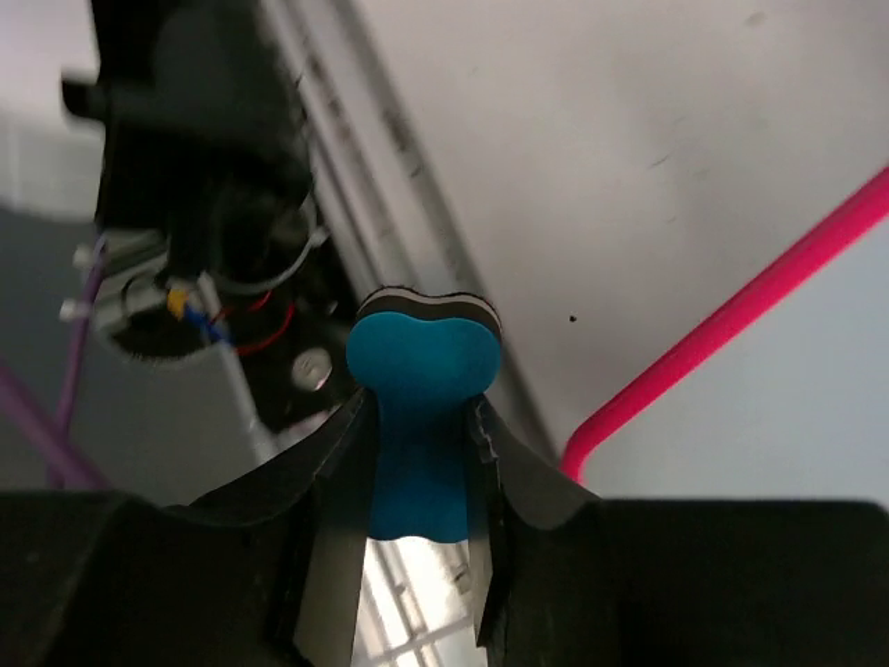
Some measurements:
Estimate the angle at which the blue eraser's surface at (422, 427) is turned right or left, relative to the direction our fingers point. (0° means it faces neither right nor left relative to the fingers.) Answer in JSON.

{"direction": "none", "degrees": 0}

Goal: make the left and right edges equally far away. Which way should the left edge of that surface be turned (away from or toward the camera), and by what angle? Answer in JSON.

{"turn": "toward", "degrees": 3}

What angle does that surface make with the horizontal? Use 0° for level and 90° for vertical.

38 deg

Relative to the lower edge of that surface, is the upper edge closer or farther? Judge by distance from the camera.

closer

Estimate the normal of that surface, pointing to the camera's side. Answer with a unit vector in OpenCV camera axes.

(-0.01, 0.43, -0.90)

